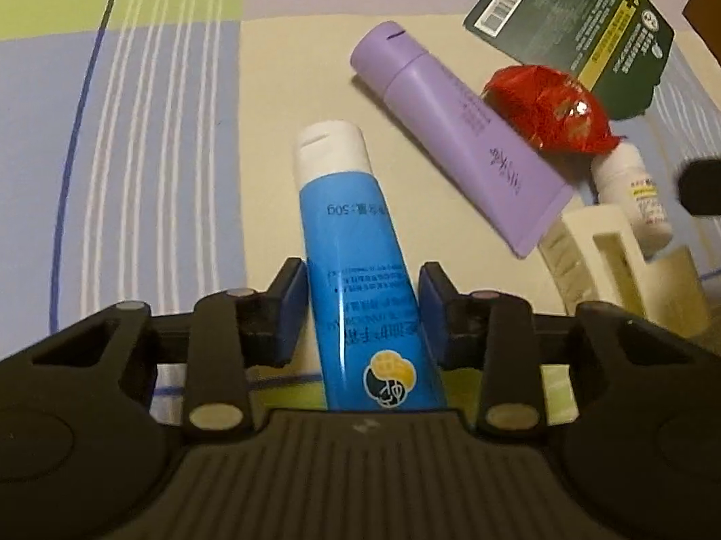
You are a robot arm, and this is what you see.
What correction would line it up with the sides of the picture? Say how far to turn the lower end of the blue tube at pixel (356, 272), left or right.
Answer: Turn it 13 deg left.
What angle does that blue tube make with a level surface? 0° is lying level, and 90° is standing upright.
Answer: 7 deg.
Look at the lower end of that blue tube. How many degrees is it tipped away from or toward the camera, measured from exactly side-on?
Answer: 29 deg toward the camera.
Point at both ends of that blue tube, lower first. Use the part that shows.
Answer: (390, 420) and (324, 121)
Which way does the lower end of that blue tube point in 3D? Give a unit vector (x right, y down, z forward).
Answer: x=0.20, y=0.88, z=-0.44
